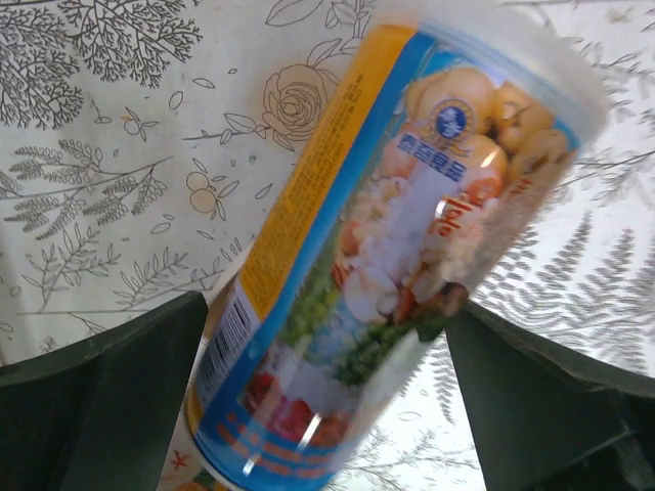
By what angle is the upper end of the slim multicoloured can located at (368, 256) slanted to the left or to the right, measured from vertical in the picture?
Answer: to the right by 32 degrees
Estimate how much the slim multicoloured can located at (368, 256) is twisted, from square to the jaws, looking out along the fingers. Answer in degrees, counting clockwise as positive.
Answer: 33
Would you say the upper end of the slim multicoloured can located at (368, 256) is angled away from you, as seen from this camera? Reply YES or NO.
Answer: NO
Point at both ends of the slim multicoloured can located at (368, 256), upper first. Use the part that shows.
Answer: (520, 15) and (223, 484)
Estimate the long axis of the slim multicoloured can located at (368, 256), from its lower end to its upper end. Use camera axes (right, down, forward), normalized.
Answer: x=0.49, y=-0.83, z=-0.28
